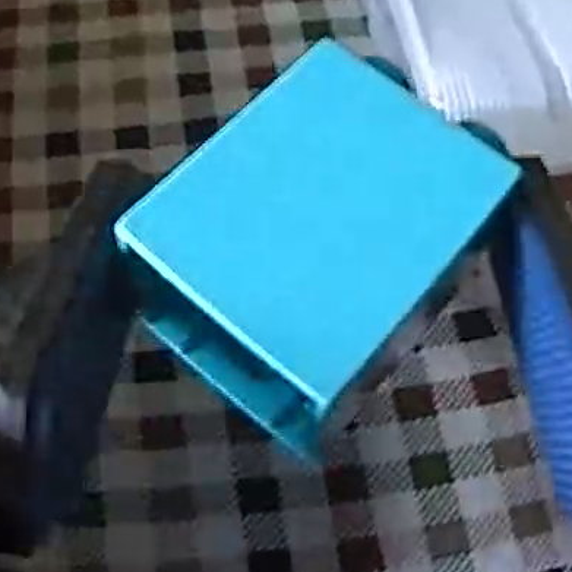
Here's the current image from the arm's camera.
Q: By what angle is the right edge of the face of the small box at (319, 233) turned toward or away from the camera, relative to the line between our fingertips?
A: 4° away
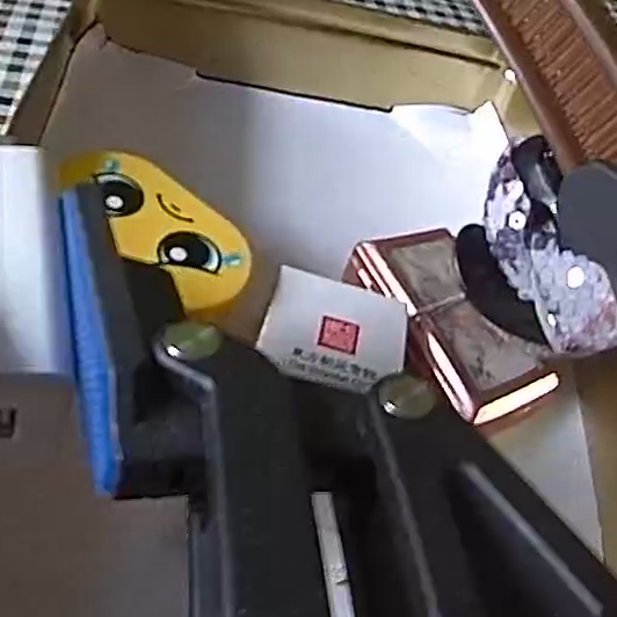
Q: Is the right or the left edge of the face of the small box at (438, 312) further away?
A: Right
